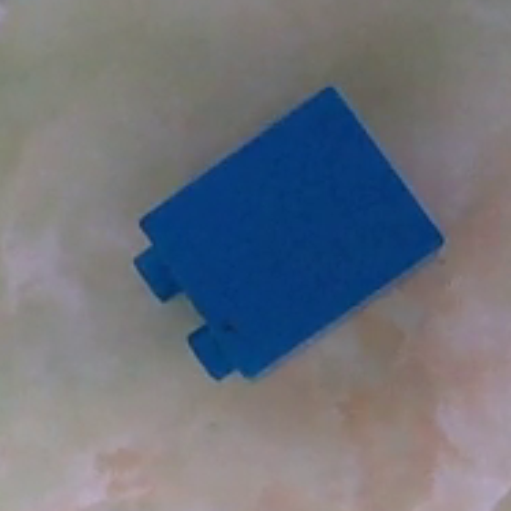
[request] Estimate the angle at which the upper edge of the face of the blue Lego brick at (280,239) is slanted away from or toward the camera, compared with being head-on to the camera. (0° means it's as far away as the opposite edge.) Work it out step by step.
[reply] Normal (right, down, forward): [-0.07, -0.13, -0.99]
Result: Away from the camera by 8°
